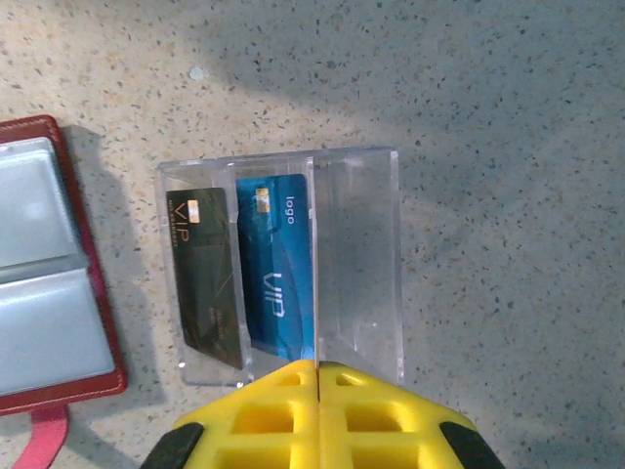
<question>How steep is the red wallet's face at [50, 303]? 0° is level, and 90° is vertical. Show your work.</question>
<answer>Normal (right, down, forward): [0.06, 0.18, -0.98]
Up: [0.03, 0.14, -0.99]
Result: 3 degrees</answer>
